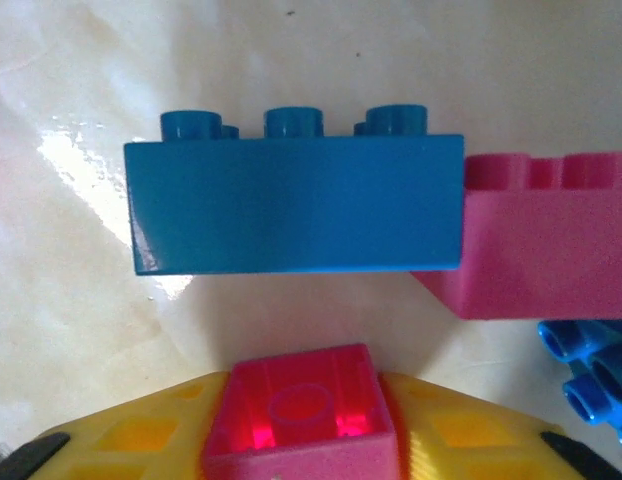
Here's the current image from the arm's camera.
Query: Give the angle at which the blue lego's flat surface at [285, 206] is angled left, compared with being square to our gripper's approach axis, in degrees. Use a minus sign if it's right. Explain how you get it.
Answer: Normal (right, down, forward): [0.01, 0.17, -0.99]
Fingers: [-0.02, -0.43, 0.90]
Result: 1
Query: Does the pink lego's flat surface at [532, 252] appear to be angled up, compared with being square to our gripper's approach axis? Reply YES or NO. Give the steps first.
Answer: Normal (right, down, forward): [-0.01, 0.14, -0.99]
Fingers: [-0.02, -0.43, 0.90]
Result: YES
